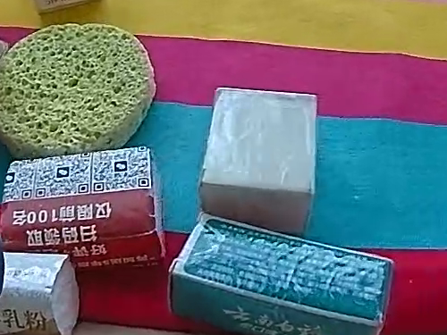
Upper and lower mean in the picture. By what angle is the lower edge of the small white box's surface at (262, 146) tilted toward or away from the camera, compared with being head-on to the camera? 33 deg toward
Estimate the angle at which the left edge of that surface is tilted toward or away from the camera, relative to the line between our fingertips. 1 deg away
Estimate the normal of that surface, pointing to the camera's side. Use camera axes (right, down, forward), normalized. [-0.02, -0.51, -0.86]
